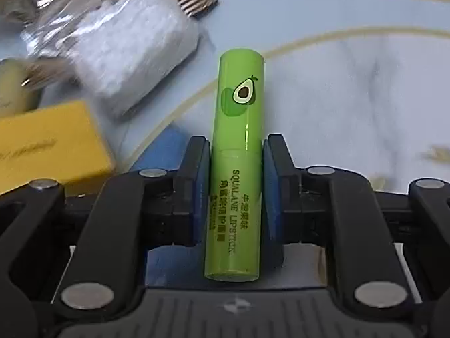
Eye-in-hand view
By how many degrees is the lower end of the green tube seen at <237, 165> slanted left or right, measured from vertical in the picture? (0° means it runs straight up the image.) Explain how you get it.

Ends: lower <233, 280>; upper <240, 48>
Result: left by 2 degrees

